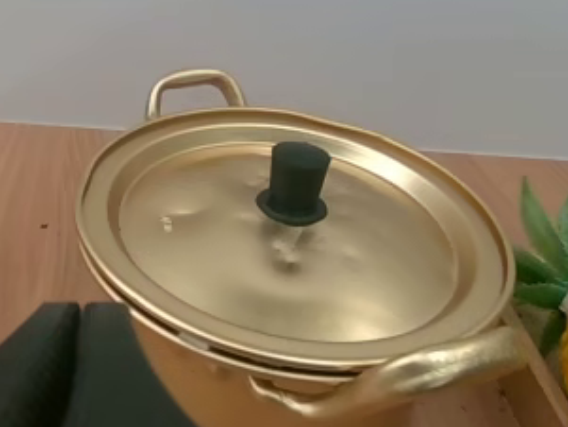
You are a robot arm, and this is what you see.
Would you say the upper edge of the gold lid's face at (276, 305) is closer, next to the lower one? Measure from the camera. no
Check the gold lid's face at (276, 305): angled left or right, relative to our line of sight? right
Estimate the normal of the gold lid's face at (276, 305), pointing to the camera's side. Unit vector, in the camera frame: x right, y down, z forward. x=0.16, y=-0.83, z=-0.54
